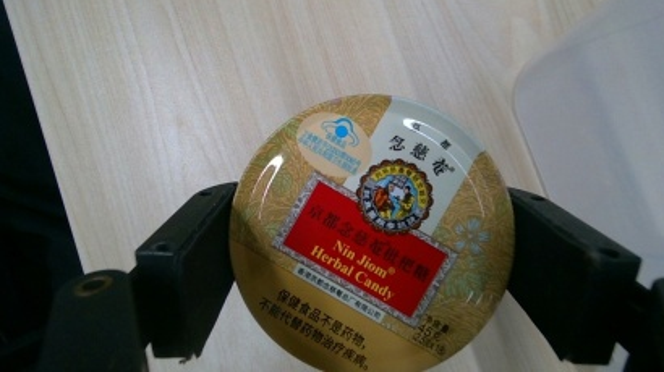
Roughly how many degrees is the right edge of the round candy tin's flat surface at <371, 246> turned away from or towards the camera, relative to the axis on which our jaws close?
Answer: 1 degree towards the camera
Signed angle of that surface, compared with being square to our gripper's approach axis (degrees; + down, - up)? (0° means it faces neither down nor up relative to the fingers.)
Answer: -18
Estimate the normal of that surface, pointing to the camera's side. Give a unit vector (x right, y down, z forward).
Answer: x=-0.01, y=0.02, z=-1.00
